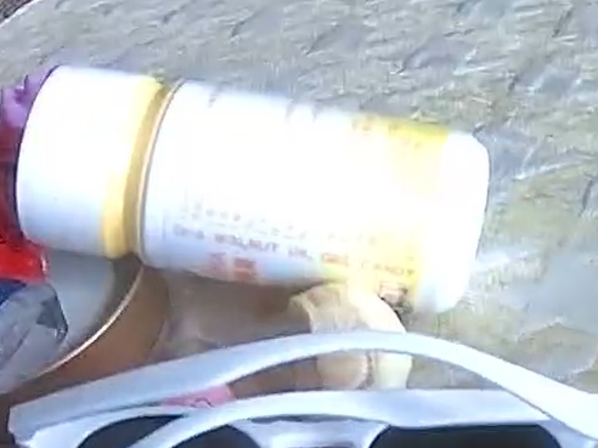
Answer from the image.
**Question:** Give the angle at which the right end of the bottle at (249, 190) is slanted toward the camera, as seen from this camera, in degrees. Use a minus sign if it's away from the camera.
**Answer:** 8

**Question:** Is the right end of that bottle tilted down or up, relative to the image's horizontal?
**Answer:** Down.

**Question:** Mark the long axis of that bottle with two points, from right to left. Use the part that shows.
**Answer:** (481, 229) and (18, 156)

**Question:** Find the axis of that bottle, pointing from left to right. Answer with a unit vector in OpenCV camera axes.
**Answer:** [0.98, 0.17, -0.07]

